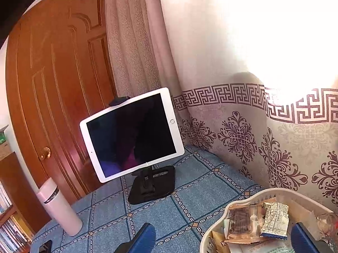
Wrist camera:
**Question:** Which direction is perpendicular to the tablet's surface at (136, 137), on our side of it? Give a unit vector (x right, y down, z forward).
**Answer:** (0.00, 0.08, -1.00)

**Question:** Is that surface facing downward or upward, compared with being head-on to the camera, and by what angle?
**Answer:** Downward by 8 degrees

